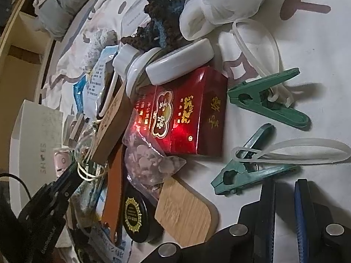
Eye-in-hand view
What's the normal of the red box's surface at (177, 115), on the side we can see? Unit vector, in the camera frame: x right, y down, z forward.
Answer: [-0.75, -0.20, -0.63]
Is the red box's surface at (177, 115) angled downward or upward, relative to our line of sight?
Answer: Up.
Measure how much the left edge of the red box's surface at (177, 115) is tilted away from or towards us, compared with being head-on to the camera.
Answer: Away by 50 degrees.
